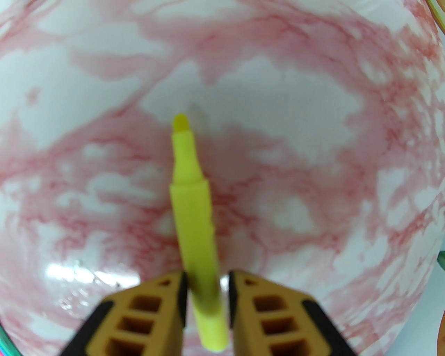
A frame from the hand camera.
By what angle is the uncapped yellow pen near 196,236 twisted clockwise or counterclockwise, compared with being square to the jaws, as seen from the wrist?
Counterclockwise by 7 degrees.
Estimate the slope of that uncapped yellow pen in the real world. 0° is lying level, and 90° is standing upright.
3 degrees.
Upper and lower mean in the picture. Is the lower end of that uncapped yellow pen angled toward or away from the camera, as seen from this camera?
Away.
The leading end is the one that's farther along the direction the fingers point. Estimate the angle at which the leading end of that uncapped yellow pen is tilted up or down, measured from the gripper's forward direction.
Up by 67 degrees.
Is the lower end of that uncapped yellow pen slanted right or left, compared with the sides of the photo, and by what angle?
Right by 9 degrees.
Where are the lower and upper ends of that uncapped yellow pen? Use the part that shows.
216,351 and 179,114
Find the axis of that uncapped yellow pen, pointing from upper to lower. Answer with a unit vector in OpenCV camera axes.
(0.12, 0.99, 0.12)
